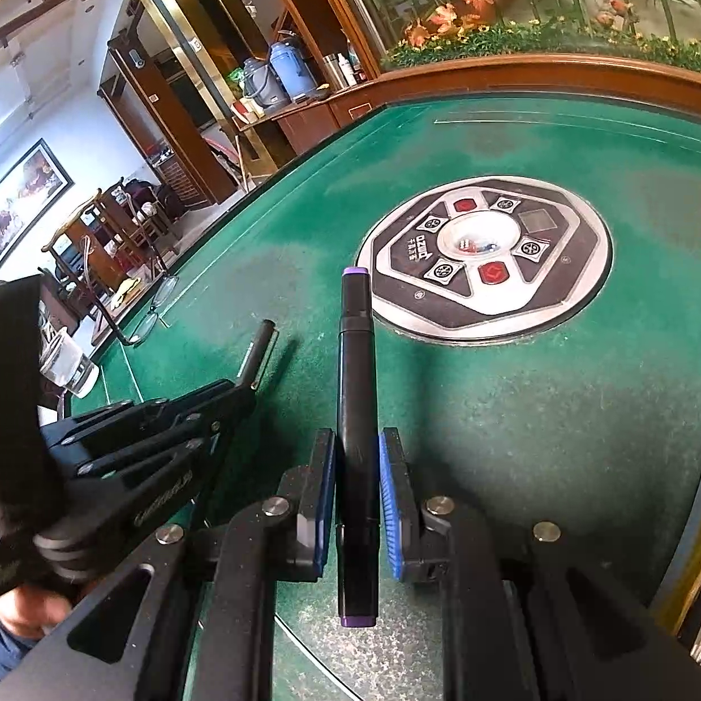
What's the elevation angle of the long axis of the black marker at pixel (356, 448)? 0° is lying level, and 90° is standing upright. 6°.
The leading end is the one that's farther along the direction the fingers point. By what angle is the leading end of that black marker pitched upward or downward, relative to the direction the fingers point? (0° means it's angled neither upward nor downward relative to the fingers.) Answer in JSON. {"direction": "up", "degrees": 42}
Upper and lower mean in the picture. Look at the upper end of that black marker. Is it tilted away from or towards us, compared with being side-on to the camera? Away.
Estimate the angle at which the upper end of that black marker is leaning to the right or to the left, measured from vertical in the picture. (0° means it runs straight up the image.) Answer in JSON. {"direction": "none", "degrees": 0}
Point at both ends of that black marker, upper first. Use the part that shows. (356, 267) and (357, 627)
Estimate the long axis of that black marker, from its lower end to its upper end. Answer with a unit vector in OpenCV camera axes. (0.01, -0.84, 0.54)
